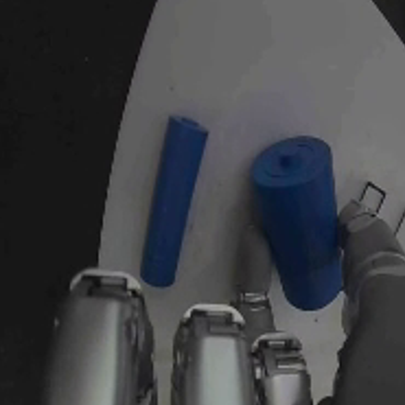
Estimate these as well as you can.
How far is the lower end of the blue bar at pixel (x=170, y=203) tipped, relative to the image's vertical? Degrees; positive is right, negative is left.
-12
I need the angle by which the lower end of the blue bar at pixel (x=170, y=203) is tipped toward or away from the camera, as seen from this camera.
away from the camera by 18 degrees
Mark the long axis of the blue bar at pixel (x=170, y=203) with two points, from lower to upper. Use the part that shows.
(x=155, y=286) and (x=190, y=120)
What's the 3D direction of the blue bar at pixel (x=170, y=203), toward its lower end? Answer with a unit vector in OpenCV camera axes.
x=-0.28, y=0.92, z=0.27
